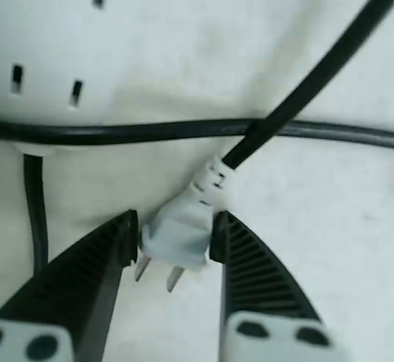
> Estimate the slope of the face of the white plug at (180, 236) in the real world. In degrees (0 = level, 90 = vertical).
24°.
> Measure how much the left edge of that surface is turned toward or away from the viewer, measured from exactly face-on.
Away from the viewer by 3°.
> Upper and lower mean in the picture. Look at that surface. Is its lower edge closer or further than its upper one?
Further.
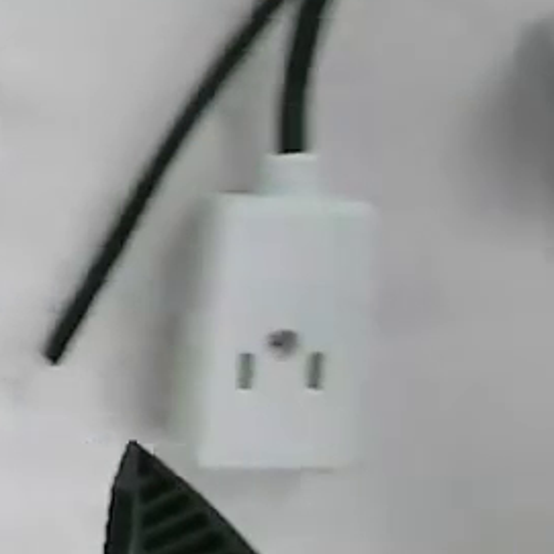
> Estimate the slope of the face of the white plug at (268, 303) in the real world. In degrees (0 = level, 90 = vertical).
5°.
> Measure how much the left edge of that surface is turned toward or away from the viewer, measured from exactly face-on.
Toward the viewer by 20°.
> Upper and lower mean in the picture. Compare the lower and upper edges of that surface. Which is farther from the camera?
The lower edge.
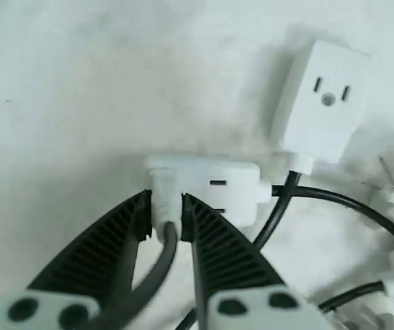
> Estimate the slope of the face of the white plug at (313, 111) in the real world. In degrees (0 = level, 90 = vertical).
2°.
